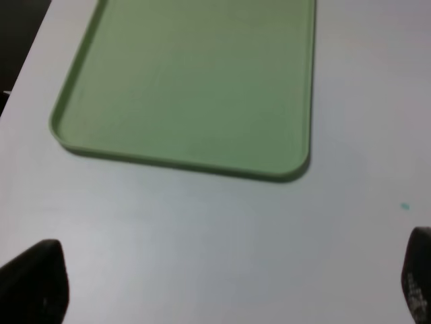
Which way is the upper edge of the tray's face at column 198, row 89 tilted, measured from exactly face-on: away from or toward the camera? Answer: Away from the camera.
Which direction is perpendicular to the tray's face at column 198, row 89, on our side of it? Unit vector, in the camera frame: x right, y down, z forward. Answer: x=0.01, y=-0.50, z=-0.86
